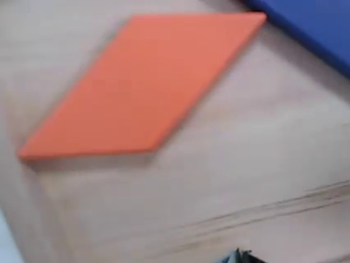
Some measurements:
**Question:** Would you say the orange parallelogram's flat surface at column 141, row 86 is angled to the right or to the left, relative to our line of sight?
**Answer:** left

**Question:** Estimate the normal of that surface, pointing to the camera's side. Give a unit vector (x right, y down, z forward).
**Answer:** x=-0.10, y=0.02, z=-0.99

